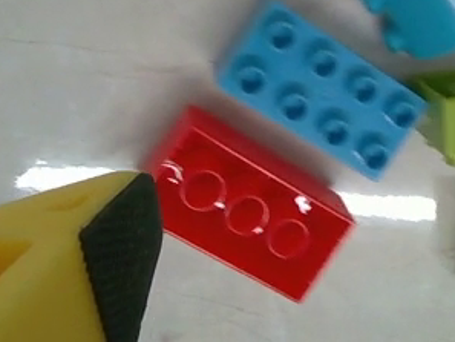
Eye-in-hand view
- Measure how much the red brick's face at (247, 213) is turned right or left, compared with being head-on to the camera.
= 11° right
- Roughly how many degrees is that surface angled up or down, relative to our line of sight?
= 24° down
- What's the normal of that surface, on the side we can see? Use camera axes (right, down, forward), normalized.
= (0.14, 0.35, -0.93)
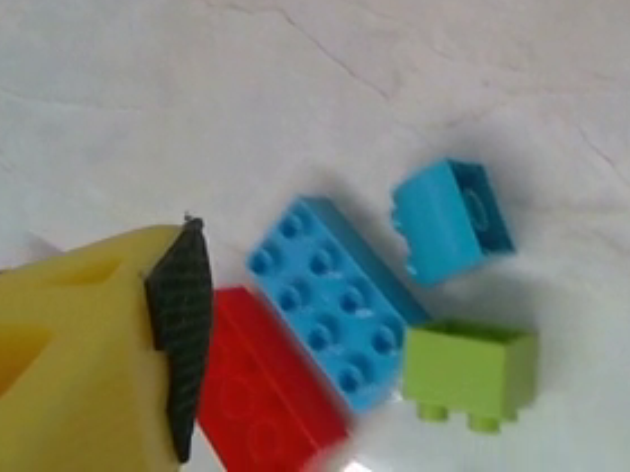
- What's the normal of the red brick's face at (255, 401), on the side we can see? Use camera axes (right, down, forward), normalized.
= (-0.50, -0.01, -0.87)
